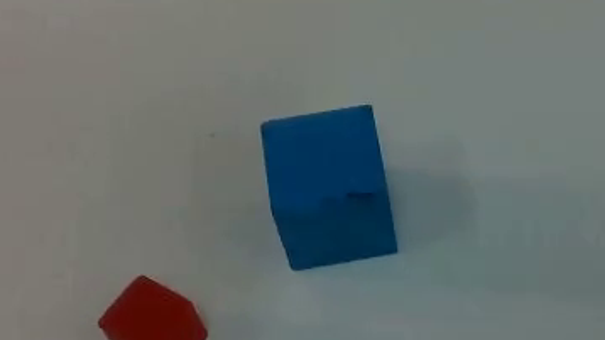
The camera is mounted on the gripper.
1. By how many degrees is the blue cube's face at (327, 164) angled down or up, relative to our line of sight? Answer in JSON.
{"direction": "up", "degrees": 37}
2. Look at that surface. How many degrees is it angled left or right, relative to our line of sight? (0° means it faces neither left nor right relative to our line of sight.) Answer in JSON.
{"direction": "left", "degrees": 9}
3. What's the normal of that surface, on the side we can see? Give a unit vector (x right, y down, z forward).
x=-0.15, y=-0.59, z=-0.79
